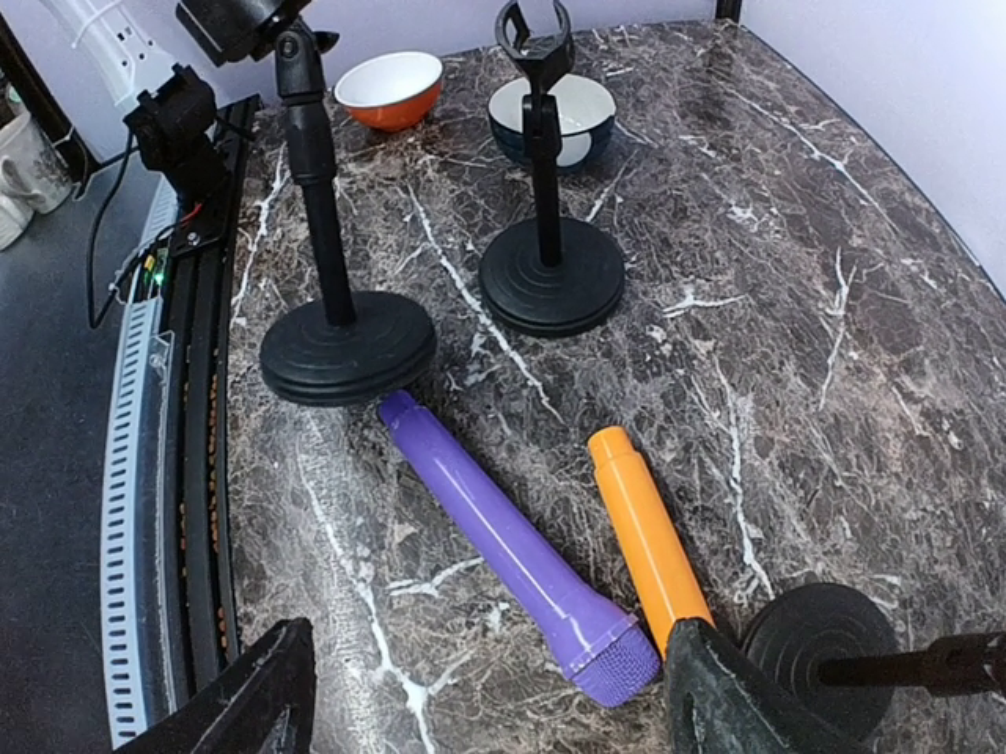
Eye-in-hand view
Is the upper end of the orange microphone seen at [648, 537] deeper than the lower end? Yes
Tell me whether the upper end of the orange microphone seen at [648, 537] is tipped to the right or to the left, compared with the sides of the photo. Left
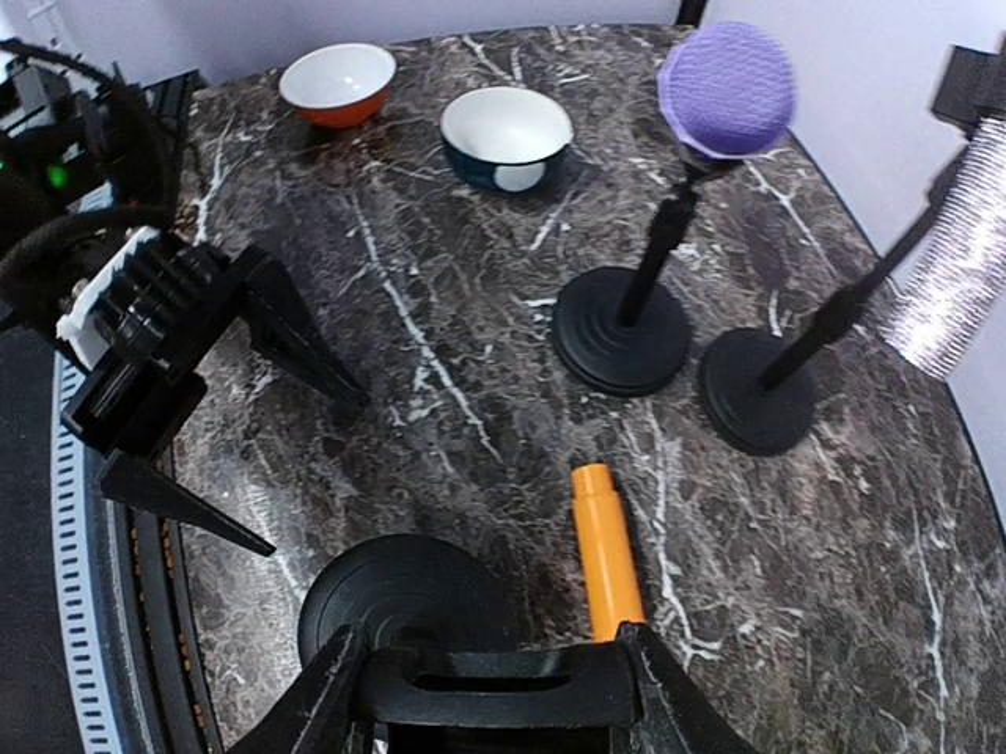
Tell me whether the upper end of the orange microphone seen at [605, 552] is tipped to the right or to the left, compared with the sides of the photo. Left
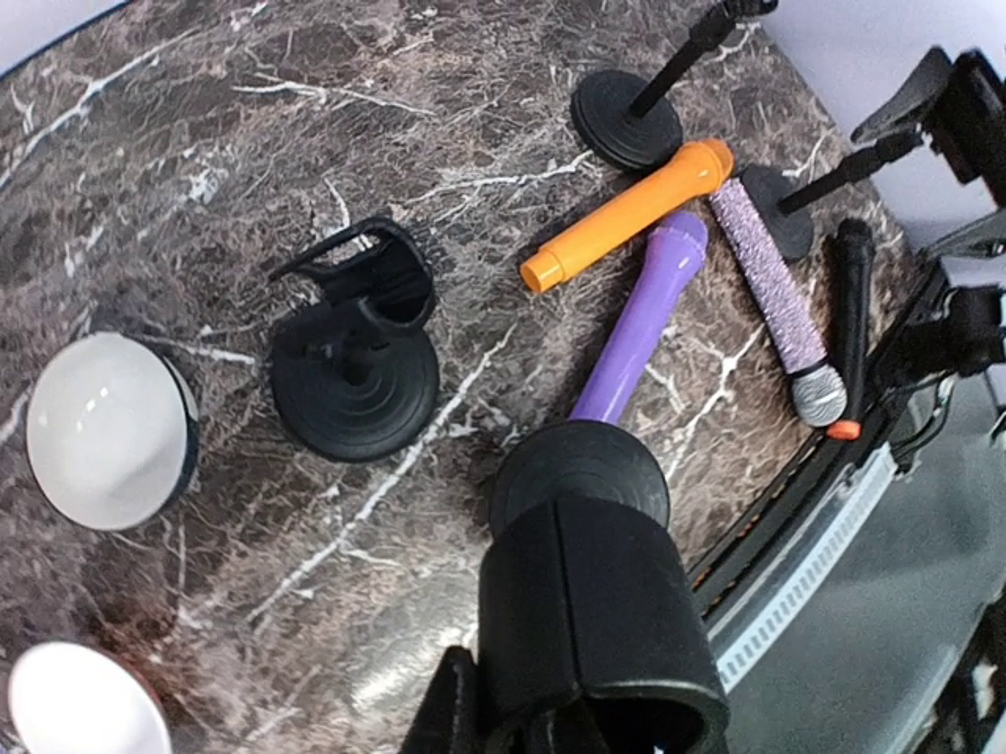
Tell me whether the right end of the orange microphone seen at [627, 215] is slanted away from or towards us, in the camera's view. Away
